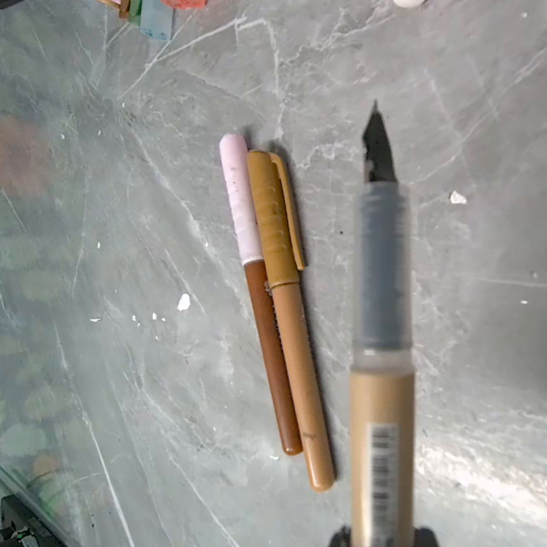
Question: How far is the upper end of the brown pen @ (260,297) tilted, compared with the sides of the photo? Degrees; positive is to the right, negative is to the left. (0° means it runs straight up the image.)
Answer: -12

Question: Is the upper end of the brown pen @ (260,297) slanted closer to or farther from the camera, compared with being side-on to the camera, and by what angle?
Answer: Farther from the camera by 11°

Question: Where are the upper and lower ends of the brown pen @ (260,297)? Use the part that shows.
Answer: (227,134) and (293,455)

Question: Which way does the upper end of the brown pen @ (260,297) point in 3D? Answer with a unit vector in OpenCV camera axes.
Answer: x=-0.21, y=-0.95, z=0.22

